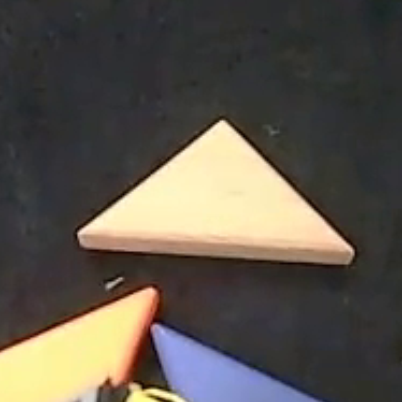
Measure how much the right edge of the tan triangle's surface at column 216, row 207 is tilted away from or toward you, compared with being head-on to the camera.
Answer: 3° toward
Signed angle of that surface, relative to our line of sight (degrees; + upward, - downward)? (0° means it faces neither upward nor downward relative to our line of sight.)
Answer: 20
